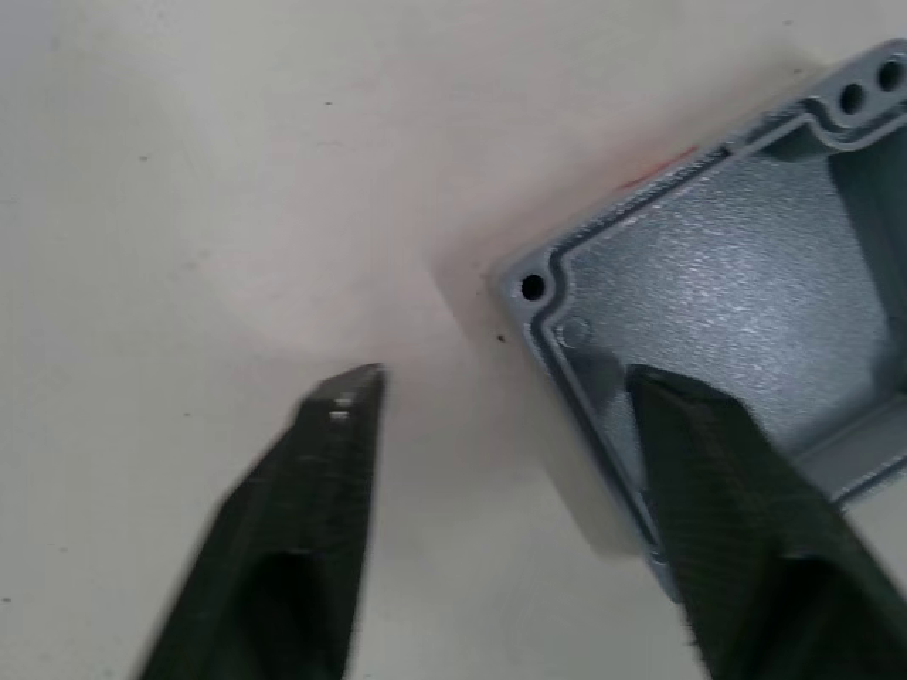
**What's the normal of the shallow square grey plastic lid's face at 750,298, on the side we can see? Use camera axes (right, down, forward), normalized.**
(0.12, 0.18, -0.98)

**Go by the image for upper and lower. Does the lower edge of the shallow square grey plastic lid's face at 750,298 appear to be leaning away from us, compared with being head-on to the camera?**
yes

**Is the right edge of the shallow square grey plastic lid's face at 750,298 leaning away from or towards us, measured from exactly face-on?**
away

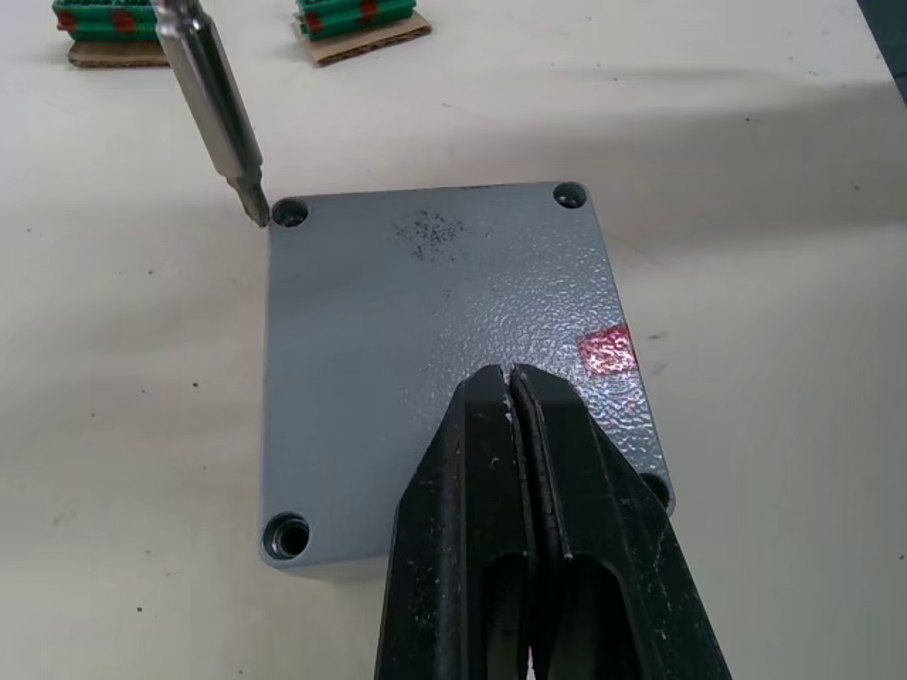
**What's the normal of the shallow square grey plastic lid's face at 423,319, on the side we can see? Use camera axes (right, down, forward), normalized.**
(0.05, -0.44, -0.90)

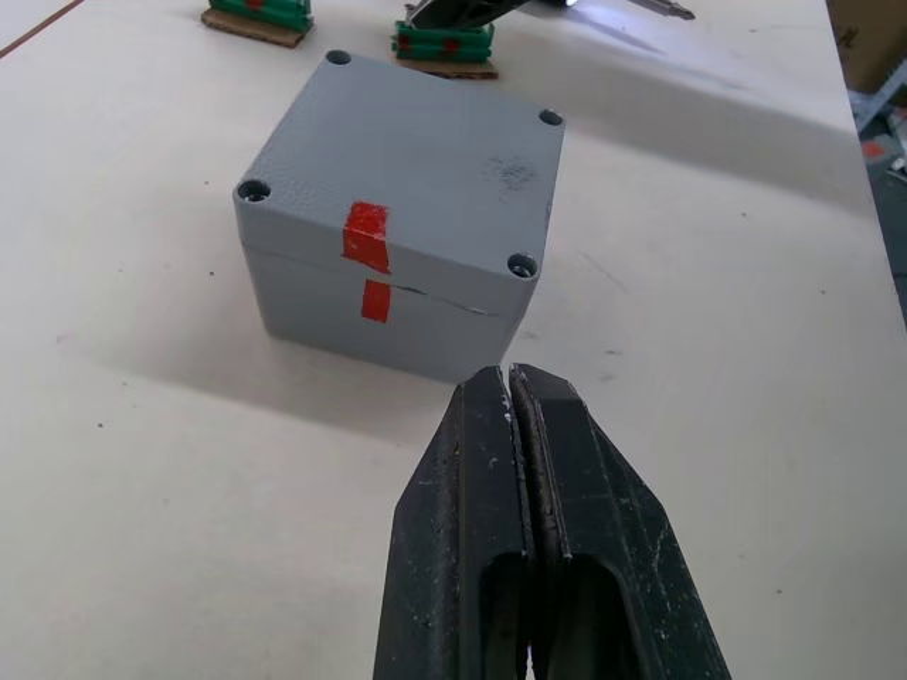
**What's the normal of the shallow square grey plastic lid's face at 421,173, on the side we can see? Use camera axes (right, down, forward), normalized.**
(0.16, -0.56, -0.81)

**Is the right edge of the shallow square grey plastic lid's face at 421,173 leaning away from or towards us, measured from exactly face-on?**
away

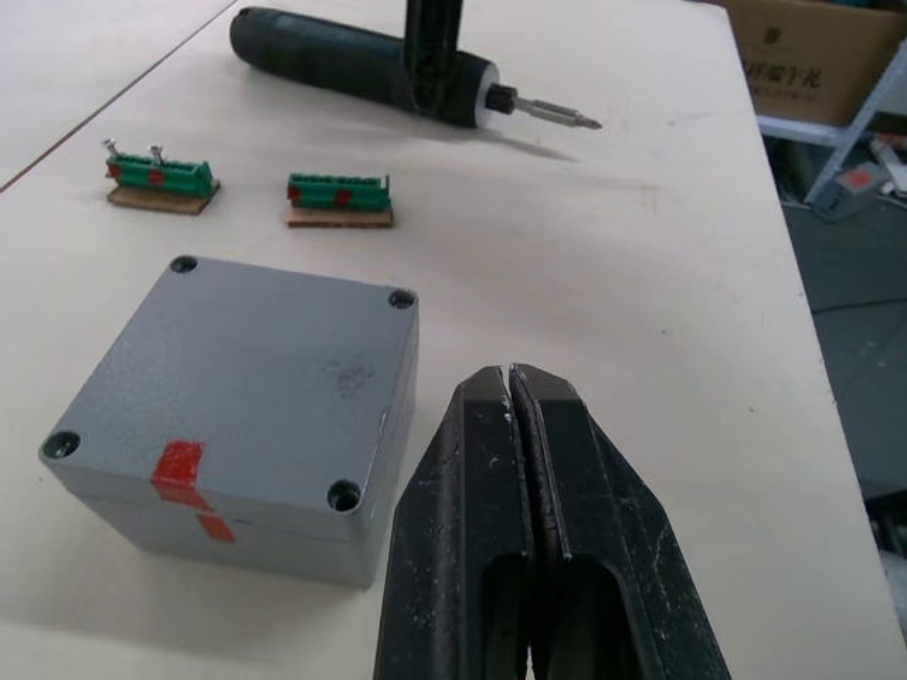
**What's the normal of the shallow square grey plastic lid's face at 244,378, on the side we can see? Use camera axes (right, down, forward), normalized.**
(0.06, -0.65, -0.76)

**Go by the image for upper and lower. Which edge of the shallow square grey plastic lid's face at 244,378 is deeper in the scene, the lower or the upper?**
upper

